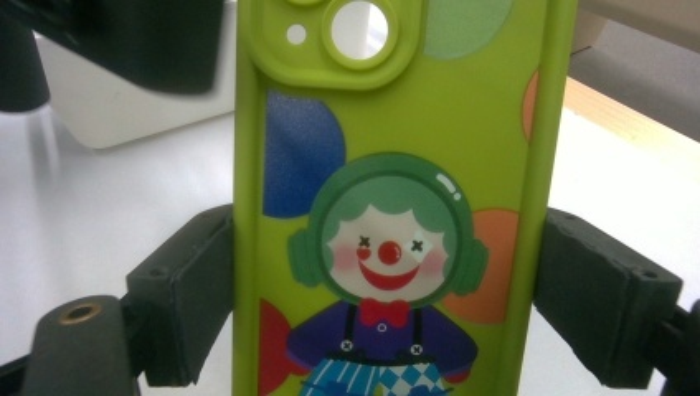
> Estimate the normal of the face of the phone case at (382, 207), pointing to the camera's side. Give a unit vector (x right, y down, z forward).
[0.00, 0.15, -0.99]
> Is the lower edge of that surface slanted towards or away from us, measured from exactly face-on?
Away from us.
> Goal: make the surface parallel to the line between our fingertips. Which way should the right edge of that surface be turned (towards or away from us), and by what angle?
0 degrees.
